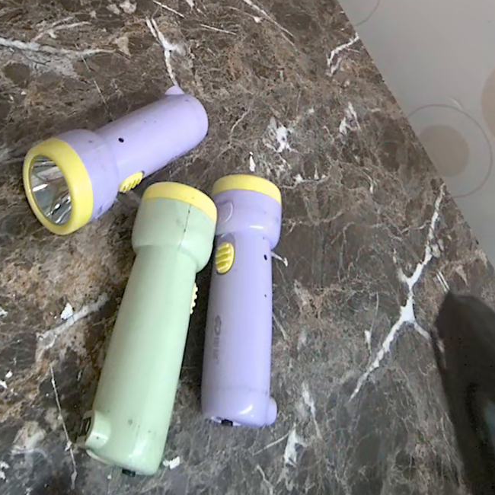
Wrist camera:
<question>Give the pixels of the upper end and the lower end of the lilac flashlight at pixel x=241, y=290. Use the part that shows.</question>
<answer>x=252, y=175 and x=229, y=425</answer>
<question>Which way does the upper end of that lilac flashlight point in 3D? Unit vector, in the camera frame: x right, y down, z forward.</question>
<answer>x=0.12, y=-0.95, z=0.29</answer>
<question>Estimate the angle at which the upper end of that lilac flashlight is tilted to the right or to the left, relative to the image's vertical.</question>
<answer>5 degrees right</answer>
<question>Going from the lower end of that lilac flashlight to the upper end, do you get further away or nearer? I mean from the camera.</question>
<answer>further away</answer>
